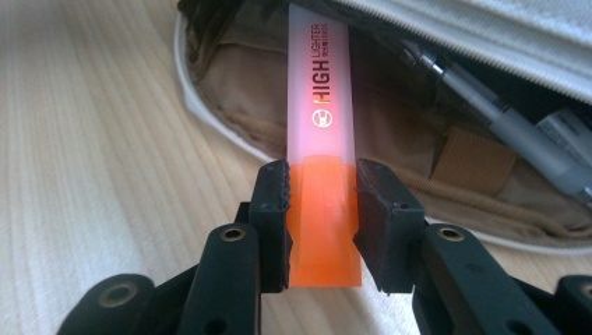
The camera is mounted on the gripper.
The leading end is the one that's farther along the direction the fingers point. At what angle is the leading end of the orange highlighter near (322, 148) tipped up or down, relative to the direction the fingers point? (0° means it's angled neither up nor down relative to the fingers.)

Up by 51 degrees

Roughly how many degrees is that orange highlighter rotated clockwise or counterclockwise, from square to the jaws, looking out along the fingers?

0 degrees

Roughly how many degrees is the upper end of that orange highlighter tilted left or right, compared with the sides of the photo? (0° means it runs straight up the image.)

Left by 2 degrees

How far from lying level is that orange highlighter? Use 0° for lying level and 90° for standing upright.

2 degrees

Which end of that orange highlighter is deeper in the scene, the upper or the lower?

Upper

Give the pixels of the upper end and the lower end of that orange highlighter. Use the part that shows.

(317, 4) and (326, 286)

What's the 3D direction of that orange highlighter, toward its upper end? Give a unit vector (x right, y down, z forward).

x=0.00, y=-0.93, z=0.37

